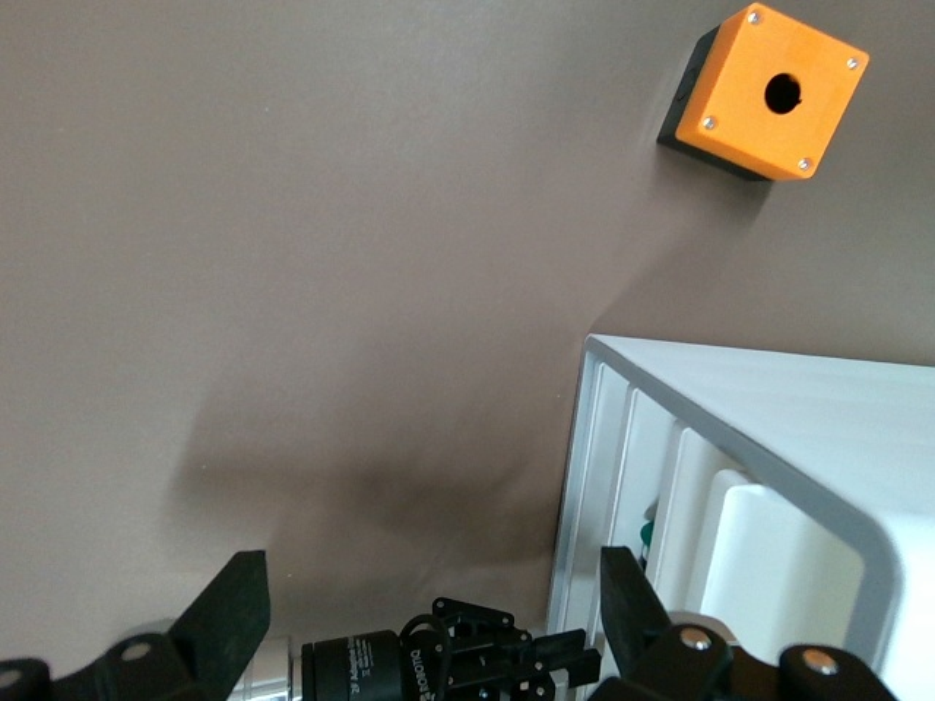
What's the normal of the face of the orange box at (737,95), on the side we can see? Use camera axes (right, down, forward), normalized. (0.05, 0.24, -0.97)
